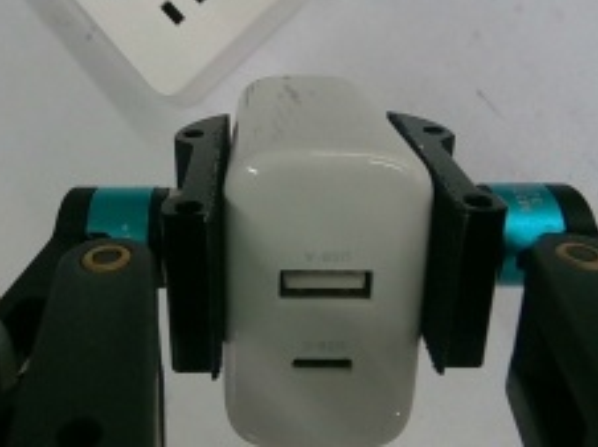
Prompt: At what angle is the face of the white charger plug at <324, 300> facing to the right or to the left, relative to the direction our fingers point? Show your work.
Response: Normal (right, down, forward): x=0.06, y=0.44, z=-0.90
Fingers: x=-0.09, y=-0.46, z=0.89
Result: 1 deg to the left

